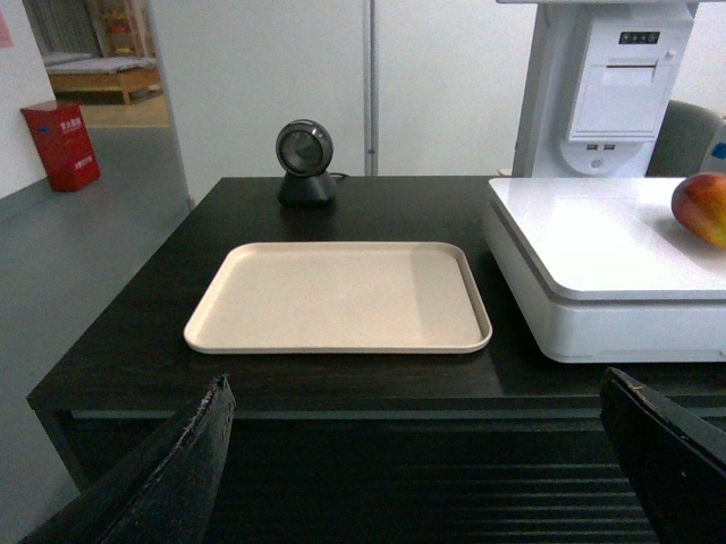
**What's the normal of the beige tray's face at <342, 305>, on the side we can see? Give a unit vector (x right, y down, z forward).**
(-0.03, -0.87, -0.50)

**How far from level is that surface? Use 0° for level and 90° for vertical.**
0°

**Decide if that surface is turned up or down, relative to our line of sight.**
up

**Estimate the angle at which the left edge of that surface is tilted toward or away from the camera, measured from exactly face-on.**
5° away

